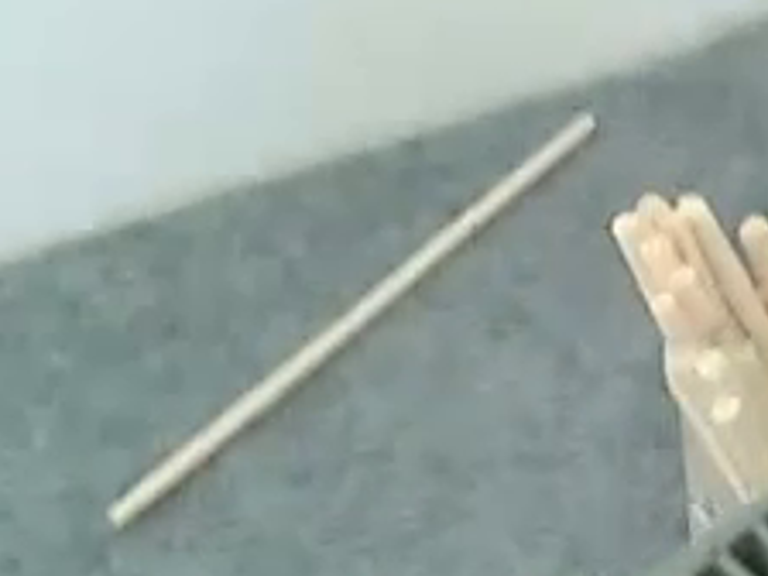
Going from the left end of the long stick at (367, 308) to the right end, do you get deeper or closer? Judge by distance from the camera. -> Deeper
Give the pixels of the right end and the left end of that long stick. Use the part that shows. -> (594, 117) and (112, 523)
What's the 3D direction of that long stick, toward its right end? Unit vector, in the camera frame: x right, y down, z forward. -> [0.67, -0.61, 0.42]
